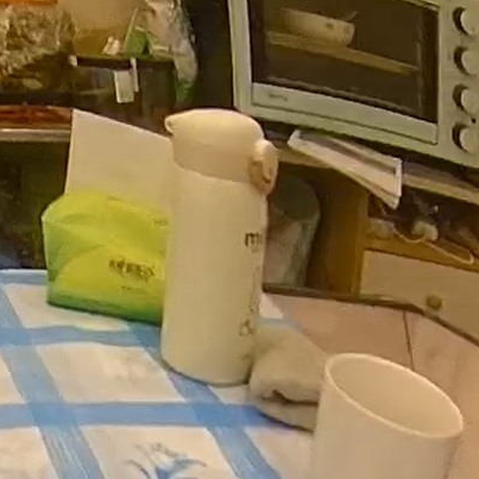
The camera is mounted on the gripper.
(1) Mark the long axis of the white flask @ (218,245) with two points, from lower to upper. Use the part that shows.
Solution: (205,382) and (221,109)
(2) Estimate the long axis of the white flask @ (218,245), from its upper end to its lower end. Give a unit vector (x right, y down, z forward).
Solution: (-0.15, 0.95, 0.28)
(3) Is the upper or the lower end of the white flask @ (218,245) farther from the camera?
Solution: Lower.
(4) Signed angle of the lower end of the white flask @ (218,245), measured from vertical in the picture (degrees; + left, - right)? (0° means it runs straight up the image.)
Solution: 3
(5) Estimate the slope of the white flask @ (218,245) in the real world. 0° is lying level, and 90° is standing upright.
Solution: 89°.
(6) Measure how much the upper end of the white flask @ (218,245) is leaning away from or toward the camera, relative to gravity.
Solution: 0°.
